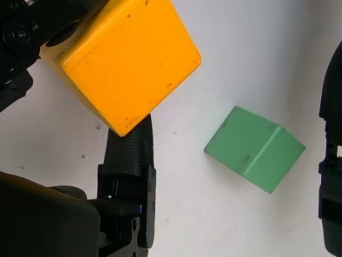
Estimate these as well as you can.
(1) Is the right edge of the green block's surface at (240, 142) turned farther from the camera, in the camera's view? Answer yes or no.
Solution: no
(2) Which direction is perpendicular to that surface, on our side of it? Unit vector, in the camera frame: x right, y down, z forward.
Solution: x=-0.60, y=-0.40, z=-0.70
